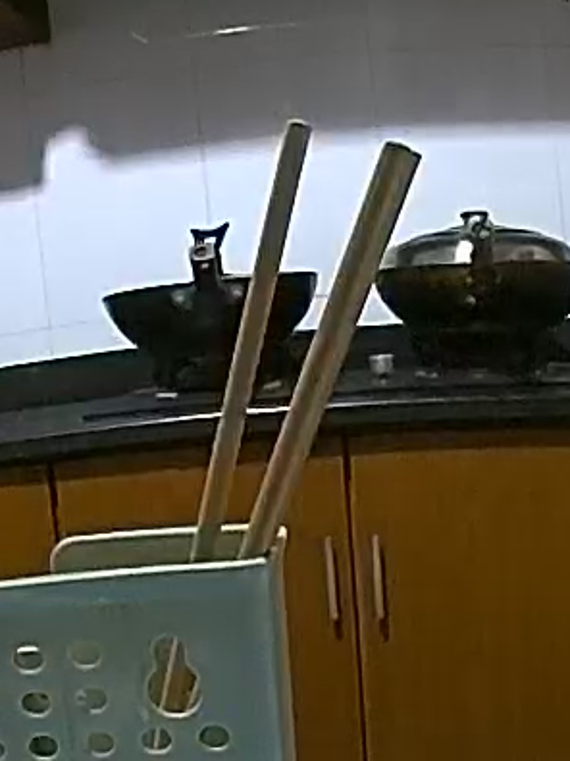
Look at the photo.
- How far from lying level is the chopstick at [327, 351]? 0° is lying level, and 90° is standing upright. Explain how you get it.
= Ends: lower [252, 560]; upper [404, 144]
Axis, upper to lower (right, down, forward): [-0.32, 0.94, 0.06]
Up: [-0.07, -1.00, -0.01]
Result: 67°.
